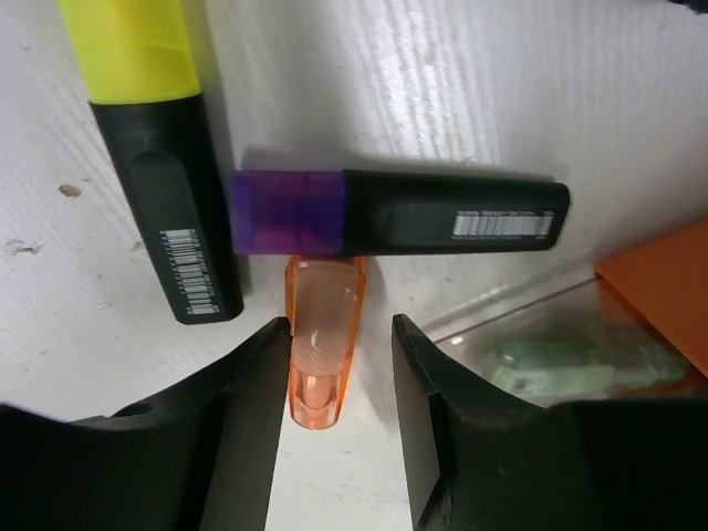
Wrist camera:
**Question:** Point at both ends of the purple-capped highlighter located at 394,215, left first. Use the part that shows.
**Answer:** 230,213 and 568,218

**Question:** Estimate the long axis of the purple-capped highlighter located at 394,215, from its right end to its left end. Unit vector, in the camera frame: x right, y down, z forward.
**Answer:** [-0.99, 0.00, -0.16]

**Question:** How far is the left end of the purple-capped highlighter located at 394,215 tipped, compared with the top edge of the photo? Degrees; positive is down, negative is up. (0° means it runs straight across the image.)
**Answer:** -1

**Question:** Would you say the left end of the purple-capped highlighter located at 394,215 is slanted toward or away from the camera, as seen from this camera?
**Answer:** Toward

